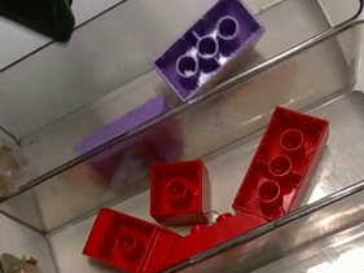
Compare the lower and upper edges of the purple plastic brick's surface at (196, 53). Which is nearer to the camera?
lower
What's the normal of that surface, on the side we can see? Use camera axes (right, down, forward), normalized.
x=-0.26, y=-0.38, z=-0.89
